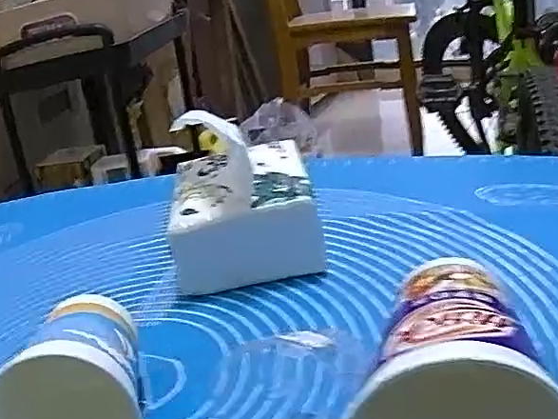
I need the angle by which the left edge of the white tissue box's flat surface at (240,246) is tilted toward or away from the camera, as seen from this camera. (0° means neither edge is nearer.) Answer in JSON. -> {"direction": "toward", "degrees": 1}
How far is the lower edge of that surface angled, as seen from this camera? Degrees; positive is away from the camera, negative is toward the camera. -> 21
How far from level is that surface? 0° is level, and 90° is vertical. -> 88°
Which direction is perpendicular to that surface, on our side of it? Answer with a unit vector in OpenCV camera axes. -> (0.06, 0.32, -0.95)
